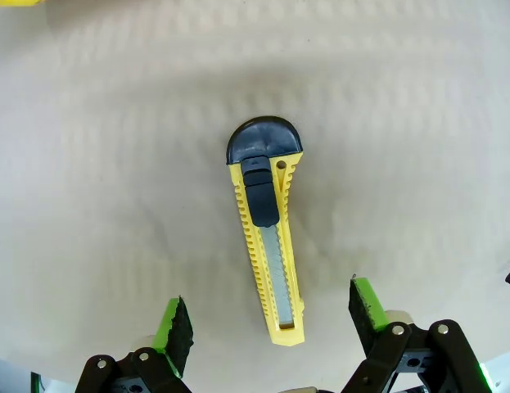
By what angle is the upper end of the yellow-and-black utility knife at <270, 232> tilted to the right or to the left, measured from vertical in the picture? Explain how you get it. Ends: upper <255, 117>; lower <282, 346>
Result: 7 deg to the left
